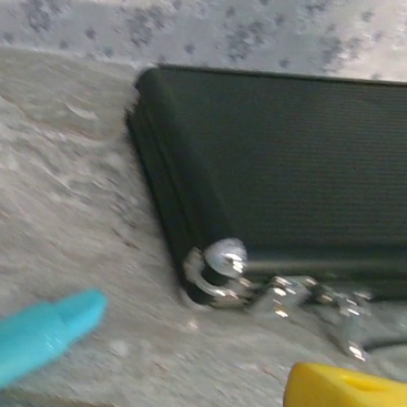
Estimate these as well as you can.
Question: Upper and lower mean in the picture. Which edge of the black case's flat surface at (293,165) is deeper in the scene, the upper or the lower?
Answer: The upper edge.

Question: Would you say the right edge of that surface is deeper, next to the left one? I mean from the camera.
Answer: Yep.

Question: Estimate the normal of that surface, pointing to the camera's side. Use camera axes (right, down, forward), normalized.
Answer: [0.36, -0.67, -0.65]

